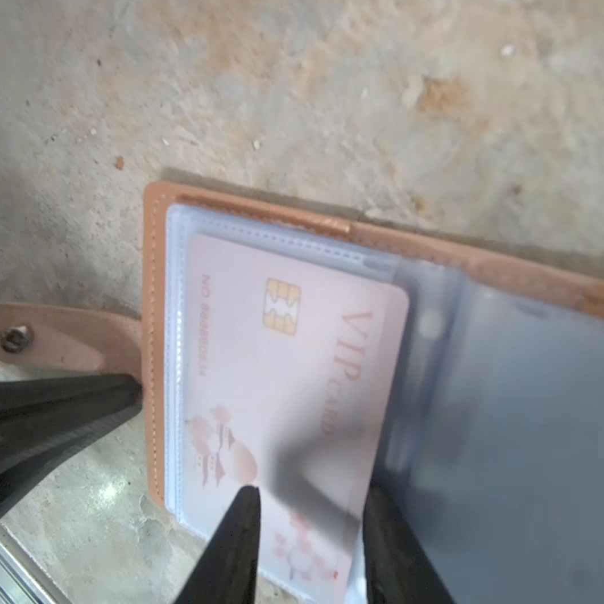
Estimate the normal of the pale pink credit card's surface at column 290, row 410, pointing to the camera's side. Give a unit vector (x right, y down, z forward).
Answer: x=-0.45, y=0.25, z=-0.86
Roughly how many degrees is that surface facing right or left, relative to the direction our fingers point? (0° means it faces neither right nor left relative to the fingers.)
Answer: 26° left.
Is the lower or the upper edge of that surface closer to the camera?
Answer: Upper.
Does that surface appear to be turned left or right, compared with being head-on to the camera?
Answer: Left.
